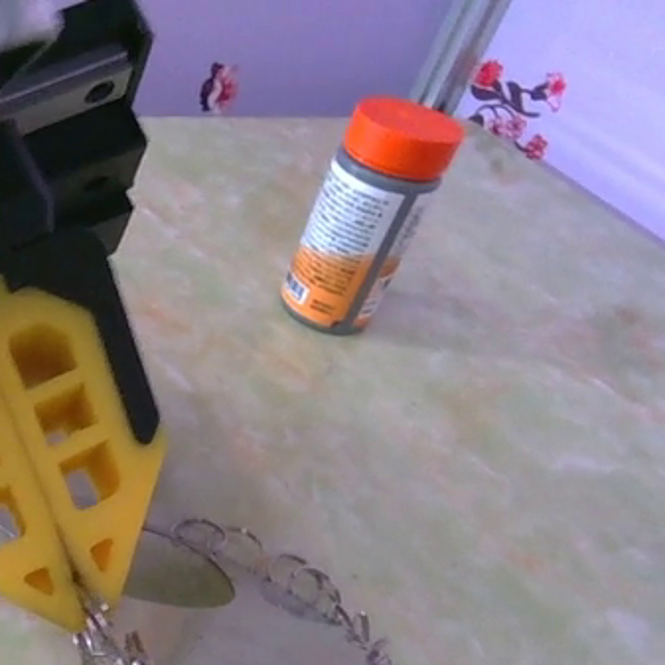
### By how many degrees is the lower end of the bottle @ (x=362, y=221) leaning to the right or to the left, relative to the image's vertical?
left by 28 deg

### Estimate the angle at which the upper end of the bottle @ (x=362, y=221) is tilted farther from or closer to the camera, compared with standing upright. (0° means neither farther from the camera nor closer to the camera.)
farther by 1 deg

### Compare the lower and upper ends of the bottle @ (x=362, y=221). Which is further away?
lower

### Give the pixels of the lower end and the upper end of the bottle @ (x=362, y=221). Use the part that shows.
(x=308, y=325) and (x=422, y=105)

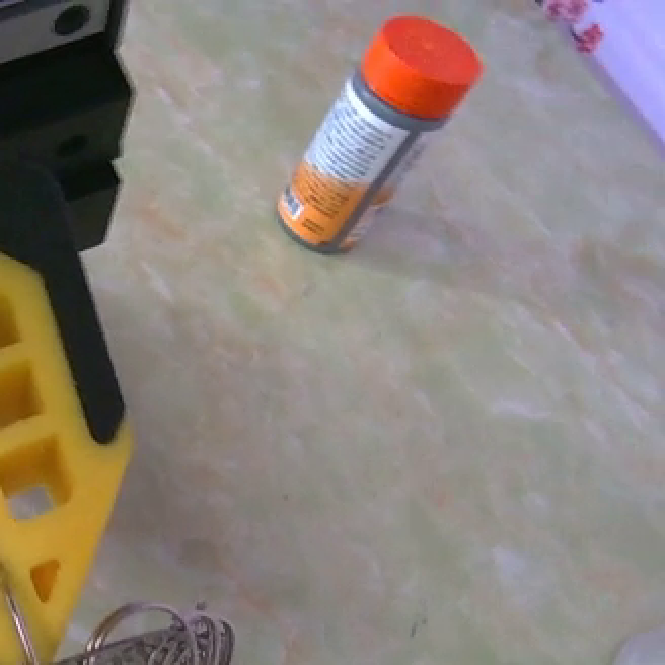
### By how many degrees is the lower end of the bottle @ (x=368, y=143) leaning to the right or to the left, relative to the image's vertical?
left by 36 deg

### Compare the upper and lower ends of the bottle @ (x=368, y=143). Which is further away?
lower

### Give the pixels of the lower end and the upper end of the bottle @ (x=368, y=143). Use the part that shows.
(x=297, y=241) and (x=451, y=30)

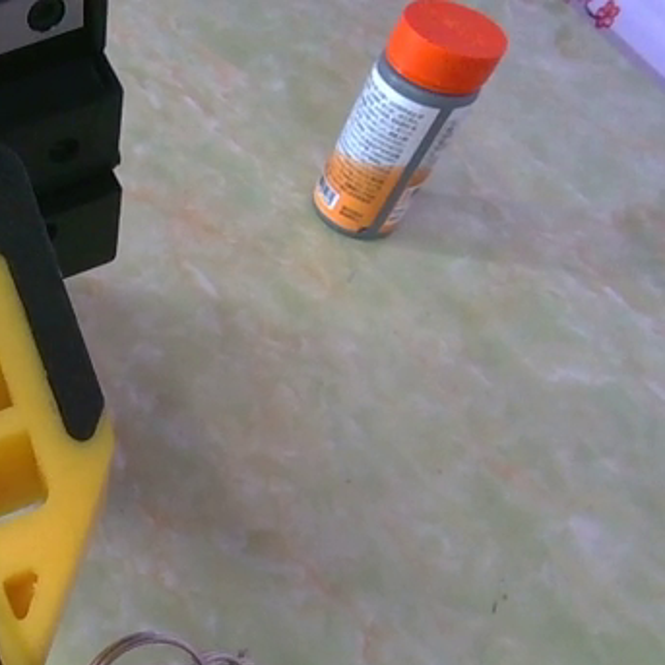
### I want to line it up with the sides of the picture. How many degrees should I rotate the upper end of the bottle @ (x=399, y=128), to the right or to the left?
turn it left by 29 deg

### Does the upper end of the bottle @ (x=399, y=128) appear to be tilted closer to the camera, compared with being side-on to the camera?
yes

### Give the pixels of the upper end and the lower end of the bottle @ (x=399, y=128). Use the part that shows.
(x=467, y=7) and (x=341, y=232)

